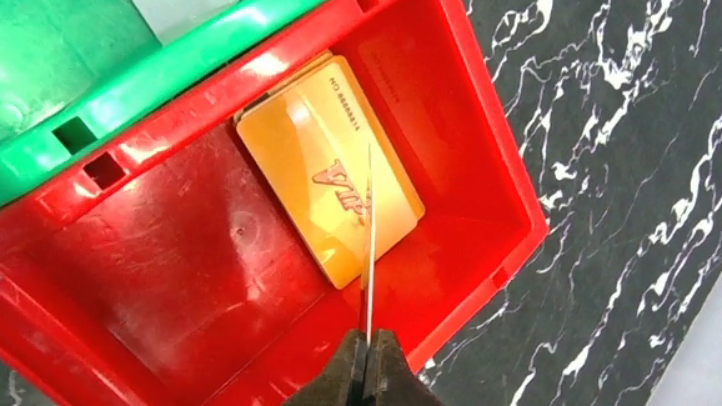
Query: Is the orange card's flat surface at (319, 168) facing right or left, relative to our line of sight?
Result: right
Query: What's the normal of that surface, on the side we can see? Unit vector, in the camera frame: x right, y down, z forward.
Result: (0.44, 0.14, -0.89)
